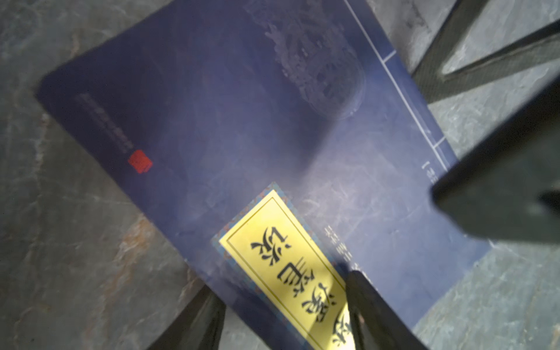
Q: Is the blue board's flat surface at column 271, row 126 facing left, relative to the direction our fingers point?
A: No.
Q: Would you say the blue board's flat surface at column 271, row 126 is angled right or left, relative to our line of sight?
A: Right.
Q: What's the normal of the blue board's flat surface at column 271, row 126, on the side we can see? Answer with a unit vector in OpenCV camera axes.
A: [0.18, 0.03, -0.98]
